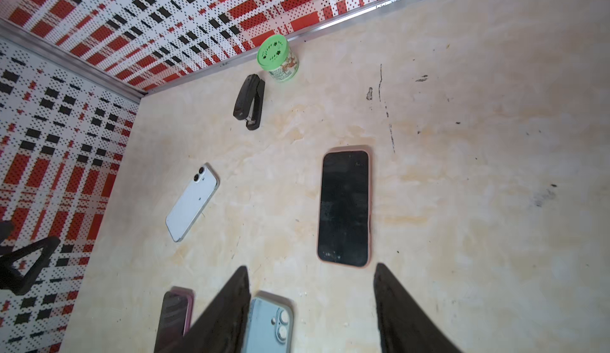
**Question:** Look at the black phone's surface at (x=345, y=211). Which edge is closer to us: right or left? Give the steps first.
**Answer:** Normal (right, down, forward): [-0.46, -0.22, -0.86]
Result: The right edge.

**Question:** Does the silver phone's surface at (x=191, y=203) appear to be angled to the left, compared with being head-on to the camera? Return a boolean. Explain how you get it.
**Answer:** Normal (right, down, forward): [-0.44, -0.22, -0.87]
Result: True

